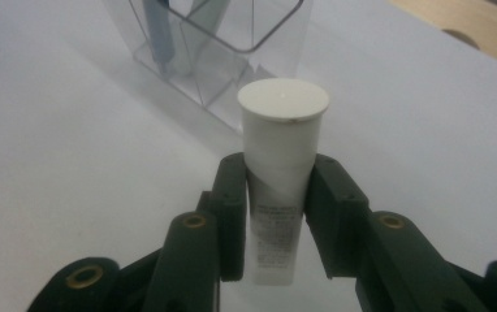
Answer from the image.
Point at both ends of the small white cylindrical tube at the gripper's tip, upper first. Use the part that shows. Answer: 284,79 and 273,285
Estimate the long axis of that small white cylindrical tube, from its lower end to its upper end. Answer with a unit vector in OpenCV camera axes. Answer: [-0.03, -0.79, -0.62]
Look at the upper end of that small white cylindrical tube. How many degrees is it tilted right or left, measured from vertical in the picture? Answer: right by 3 degrees
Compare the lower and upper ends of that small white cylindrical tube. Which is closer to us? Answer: upper
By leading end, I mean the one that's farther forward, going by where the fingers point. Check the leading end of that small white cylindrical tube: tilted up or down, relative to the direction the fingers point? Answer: down
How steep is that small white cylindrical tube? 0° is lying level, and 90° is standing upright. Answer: 61 degrees
